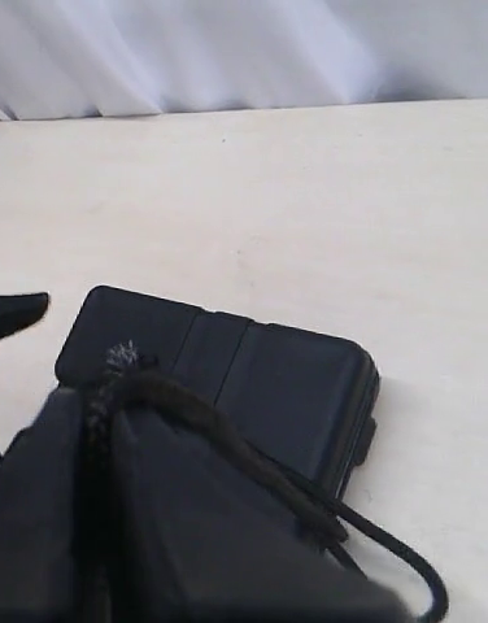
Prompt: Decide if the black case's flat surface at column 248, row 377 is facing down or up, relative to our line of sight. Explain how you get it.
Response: Normal (right, down, forward): x=-0.33, y=-0.45, z=-0.83
Result: up

